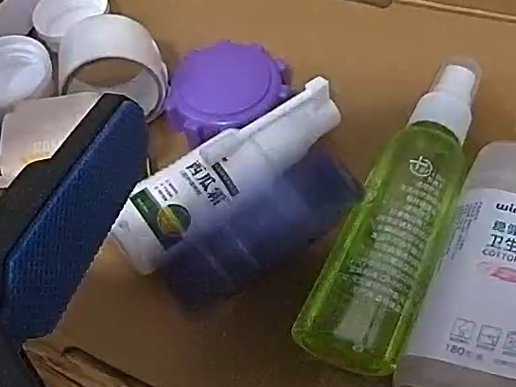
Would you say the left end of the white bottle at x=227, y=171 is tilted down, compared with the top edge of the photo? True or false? True
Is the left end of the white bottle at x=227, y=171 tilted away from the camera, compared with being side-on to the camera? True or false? False
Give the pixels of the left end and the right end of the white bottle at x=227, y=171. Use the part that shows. x=116, y=245 and x=337, y=94
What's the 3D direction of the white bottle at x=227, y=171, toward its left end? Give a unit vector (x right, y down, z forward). (-0.77, 0.58, -0.25)
